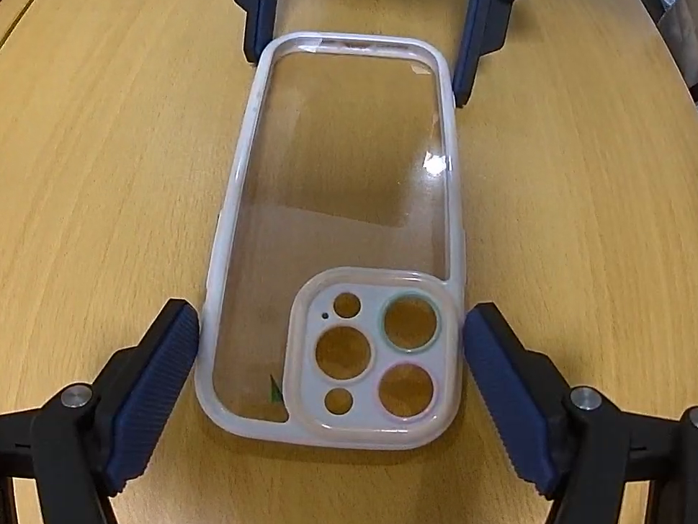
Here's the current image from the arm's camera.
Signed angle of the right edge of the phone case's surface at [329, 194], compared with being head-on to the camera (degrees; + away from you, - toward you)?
2
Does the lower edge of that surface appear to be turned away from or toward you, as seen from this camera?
Toward.
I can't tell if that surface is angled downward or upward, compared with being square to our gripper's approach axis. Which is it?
Up.
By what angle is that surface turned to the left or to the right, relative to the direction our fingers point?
Right by 1 degree.
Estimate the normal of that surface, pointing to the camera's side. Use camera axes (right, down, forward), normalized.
[0.07, -0.32, -0.94]
